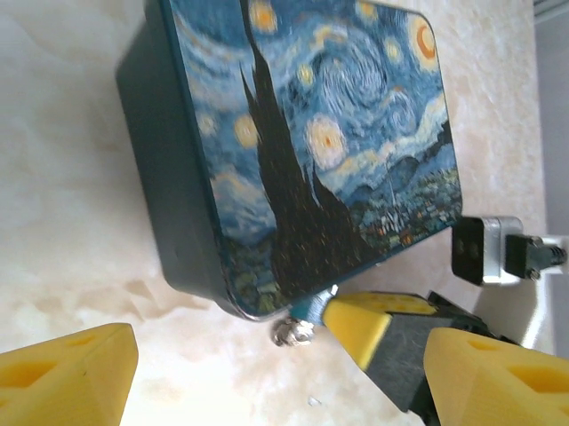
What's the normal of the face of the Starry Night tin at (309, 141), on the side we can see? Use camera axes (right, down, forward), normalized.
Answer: x=0.60, y=-0.06, z=-0.79
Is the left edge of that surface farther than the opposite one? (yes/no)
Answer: No
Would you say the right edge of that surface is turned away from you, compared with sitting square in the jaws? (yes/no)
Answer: Yes
